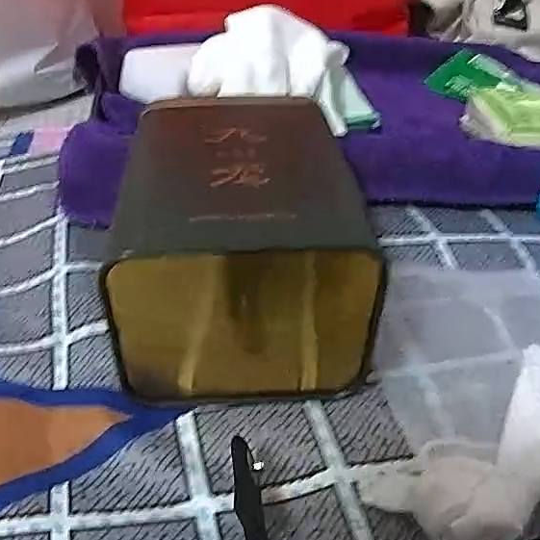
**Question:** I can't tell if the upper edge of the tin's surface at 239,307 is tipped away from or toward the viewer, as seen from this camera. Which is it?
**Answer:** toward

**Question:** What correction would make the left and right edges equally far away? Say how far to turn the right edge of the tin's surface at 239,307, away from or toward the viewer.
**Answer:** turn it toward the viewer by 3 deg

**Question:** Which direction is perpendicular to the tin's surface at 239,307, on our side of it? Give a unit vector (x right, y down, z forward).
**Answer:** [0.08, 0.61, -0.79]

